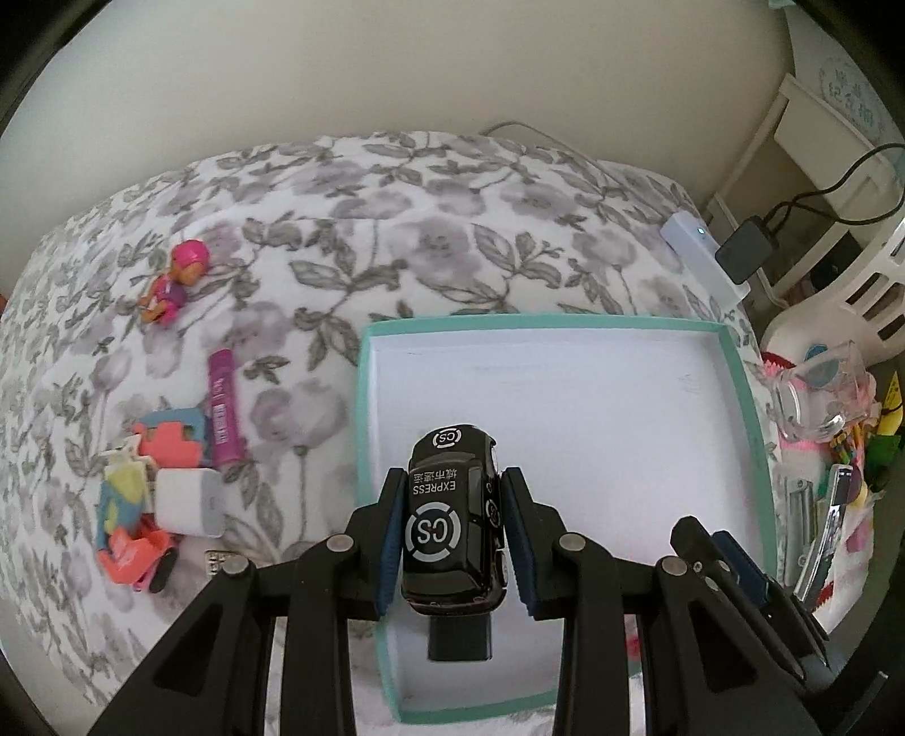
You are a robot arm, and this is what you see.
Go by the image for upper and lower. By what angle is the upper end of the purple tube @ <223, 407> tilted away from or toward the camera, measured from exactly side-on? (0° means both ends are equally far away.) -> Away by 23°
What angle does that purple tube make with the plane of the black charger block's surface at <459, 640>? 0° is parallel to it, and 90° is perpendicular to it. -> 3°
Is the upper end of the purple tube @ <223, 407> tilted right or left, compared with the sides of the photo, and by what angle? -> Left by 3°
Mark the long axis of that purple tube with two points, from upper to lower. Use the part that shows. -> <221, 349> and <228, 466>
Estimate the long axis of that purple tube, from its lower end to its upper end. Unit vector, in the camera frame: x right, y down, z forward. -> [-0.29, -0.88, 0.36]
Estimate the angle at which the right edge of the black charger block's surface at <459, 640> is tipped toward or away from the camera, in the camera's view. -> Away by 5°
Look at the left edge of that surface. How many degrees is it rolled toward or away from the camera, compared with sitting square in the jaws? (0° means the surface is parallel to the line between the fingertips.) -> Toward by 2°
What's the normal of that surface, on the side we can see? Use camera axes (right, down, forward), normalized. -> [0.06, -0.45, -0.89]
